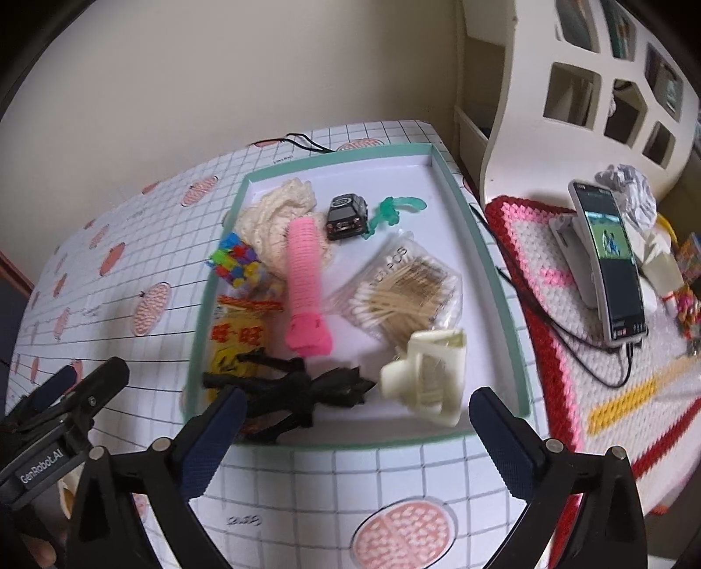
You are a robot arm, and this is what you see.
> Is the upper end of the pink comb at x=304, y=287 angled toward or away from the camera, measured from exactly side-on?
away
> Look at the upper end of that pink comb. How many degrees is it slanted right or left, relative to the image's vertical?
left by 3°
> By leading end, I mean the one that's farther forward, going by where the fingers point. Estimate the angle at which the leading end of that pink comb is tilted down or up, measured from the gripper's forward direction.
up by 53°
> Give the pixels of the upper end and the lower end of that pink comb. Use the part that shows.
x=302, y=217 and x=309, y=356
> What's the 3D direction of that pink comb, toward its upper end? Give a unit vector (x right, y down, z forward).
[-0.12, -0.88, 0.46]
